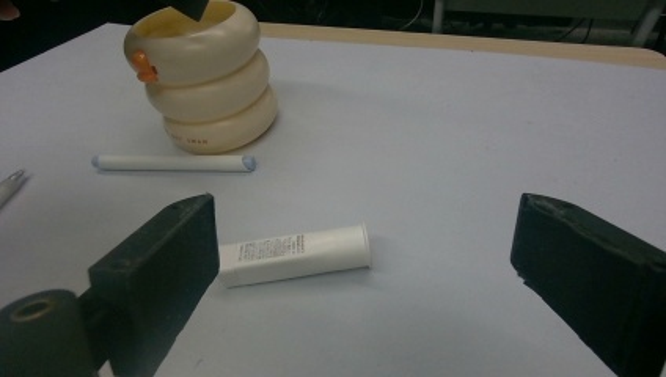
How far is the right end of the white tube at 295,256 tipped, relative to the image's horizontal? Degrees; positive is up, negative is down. 9
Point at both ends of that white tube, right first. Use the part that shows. 369,245 and 218,268
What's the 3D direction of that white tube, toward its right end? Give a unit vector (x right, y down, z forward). [0.99, -0.16, -0.04]
